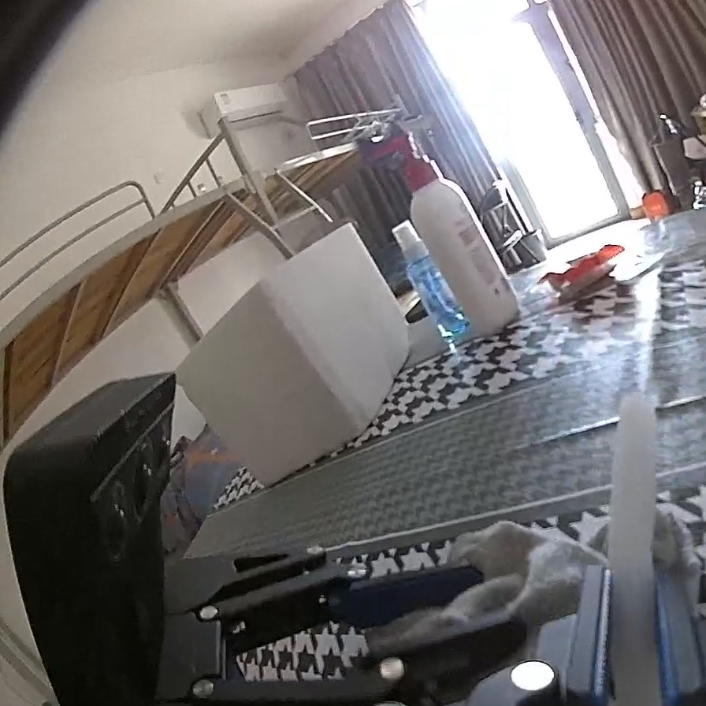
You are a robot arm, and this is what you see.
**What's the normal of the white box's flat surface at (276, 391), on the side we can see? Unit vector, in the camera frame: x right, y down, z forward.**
(-0.37, 0.47, -0.80)

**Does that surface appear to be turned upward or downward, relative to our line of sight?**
Downward

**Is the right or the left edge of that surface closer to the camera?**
The right edge

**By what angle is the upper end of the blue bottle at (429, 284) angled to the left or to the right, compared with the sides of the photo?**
27° to the left

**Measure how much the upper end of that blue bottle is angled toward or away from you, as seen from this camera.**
3° toward me

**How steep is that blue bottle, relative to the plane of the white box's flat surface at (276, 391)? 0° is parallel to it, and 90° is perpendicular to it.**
8°

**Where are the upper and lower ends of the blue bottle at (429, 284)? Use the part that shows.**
(400, 224) and (460, 343)

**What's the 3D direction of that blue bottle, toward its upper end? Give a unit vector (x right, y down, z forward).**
(-0.53, -0.84, -0.08)

